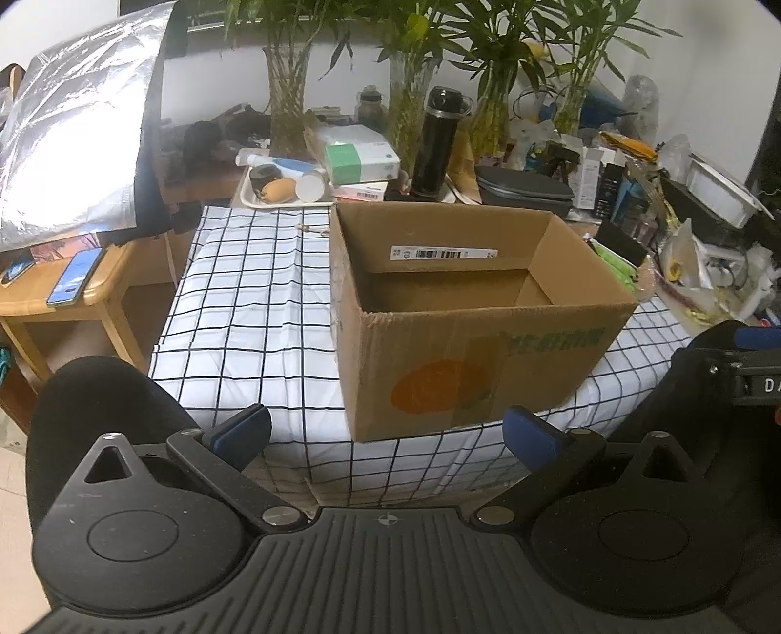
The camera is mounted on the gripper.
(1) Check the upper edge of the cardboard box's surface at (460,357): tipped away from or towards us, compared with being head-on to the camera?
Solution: towards us
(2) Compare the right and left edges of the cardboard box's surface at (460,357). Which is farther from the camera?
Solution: the right edge
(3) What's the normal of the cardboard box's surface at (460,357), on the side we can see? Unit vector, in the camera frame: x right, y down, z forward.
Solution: (0.21, 0.67, -0.72)
